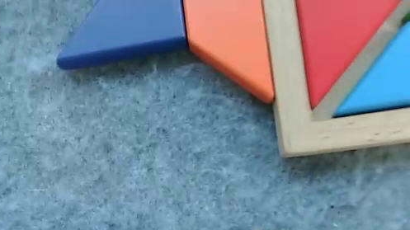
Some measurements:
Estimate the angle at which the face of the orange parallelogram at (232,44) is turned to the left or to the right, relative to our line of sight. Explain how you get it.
Normal (right, down, forward): x=0.00, y=-0.26, z=-0.97
Result: 4° to the right
